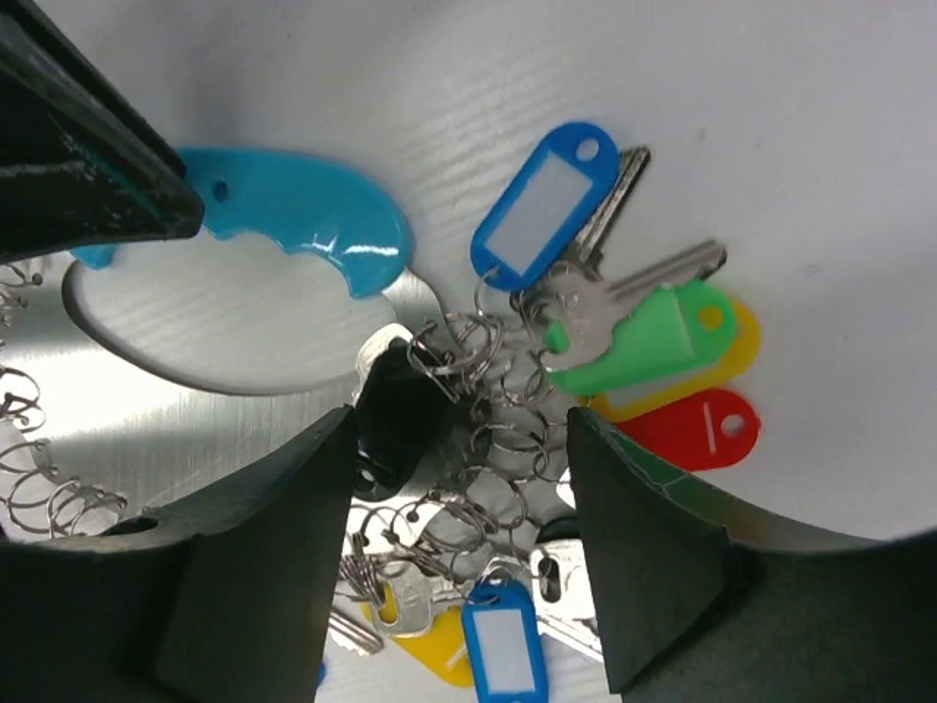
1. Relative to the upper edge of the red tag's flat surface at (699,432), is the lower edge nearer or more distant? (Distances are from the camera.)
more distant
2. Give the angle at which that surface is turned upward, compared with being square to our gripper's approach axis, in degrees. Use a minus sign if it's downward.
41
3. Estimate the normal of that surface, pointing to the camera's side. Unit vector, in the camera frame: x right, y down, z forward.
[-0.18, 0.16, -0.97]
